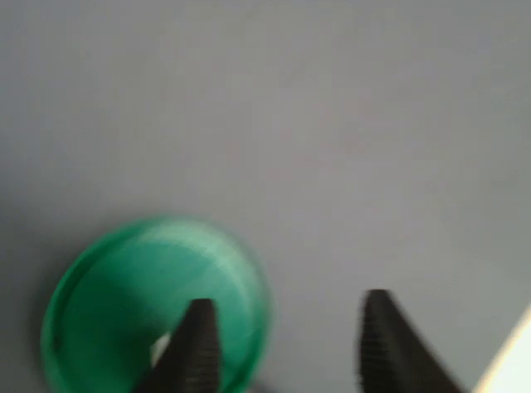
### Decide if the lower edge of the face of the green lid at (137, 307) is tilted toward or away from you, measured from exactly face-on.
away from me

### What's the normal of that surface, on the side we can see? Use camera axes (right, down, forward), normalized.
x=0.27, y=0.11, z=-0.96

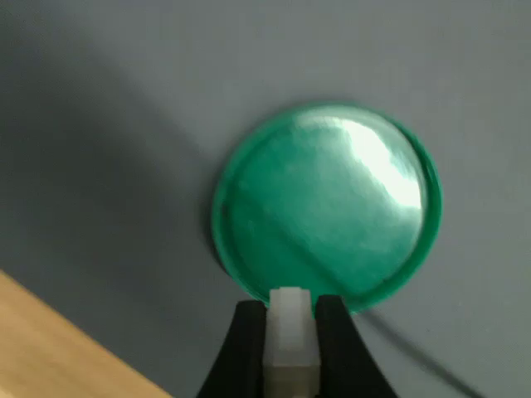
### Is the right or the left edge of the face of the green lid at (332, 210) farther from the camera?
the right edge

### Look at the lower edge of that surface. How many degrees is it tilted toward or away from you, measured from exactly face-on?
20 degrees away from me

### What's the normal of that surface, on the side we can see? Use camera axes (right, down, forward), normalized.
x=0.11, y=0.30, z=-0.95

